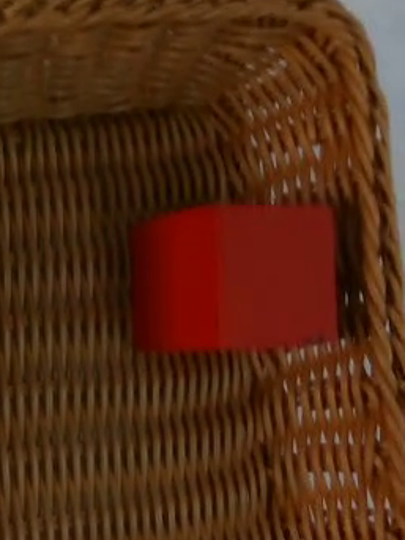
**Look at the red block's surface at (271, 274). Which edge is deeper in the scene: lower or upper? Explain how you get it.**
Normal (right, down, forward): [0.54, -0.12, -0.83]
Result: Upper.

